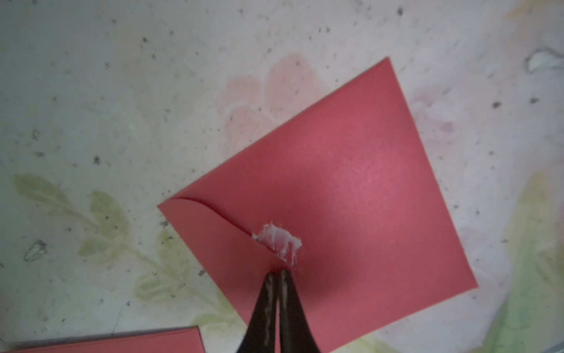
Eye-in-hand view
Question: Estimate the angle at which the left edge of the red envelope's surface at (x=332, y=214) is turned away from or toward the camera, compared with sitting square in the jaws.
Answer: 0 degrees

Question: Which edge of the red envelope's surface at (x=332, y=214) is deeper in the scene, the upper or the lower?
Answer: the lower edge

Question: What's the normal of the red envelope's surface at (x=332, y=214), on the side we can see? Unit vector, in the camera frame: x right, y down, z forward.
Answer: (0.02, 0.26, -0.97)

